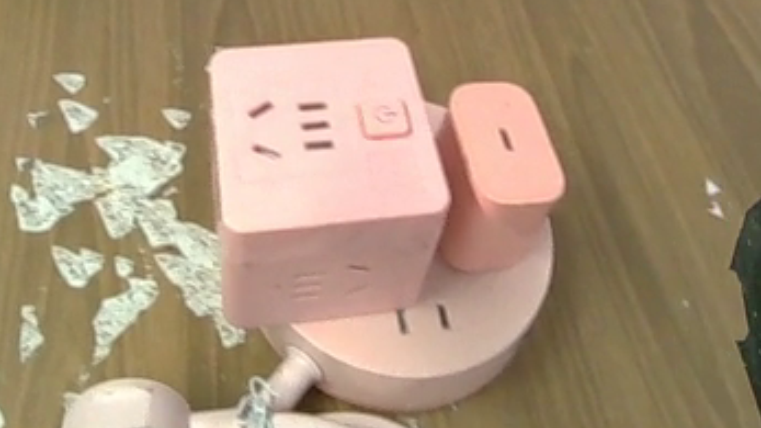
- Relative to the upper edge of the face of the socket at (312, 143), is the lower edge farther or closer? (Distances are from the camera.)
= Closer
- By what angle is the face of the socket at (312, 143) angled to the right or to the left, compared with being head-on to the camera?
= Right by 4 degrees
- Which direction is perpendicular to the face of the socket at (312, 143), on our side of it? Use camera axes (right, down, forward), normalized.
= (0.12, -0.49, -0.86)
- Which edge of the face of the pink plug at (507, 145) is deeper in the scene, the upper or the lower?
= Upper
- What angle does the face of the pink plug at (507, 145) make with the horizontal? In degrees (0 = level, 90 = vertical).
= 1 degree
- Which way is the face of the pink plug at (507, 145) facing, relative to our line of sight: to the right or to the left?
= Right
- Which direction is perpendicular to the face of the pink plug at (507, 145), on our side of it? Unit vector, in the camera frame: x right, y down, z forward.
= (0.14, -0.49, -0.86)
